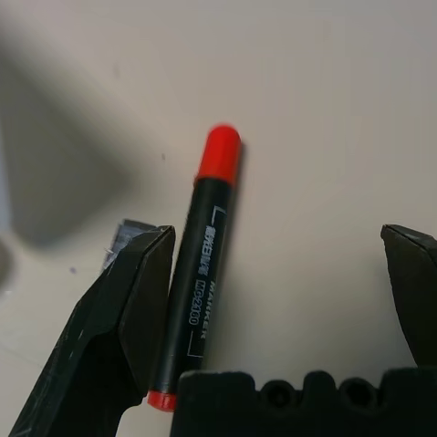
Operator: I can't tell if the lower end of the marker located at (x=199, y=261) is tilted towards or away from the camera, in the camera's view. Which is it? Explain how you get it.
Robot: Ends: lower (x=170, y=411); upper (x=226, y=125)
Axis, upper to lower (right, down, forward): [-0.17, 0.91, -0.37]
Result: Towards
